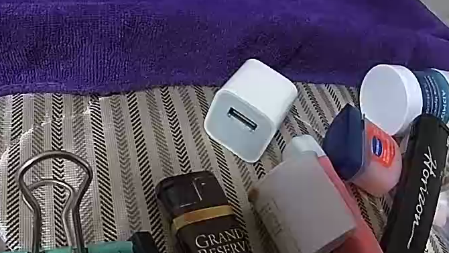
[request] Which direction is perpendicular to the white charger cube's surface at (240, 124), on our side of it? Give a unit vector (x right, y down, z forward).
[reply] (-0.42, 0.49, -0.76)
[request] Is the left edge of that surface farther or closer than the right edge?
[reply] Farther
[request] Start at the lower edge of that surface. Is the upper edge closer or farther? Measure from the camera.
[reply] Closer
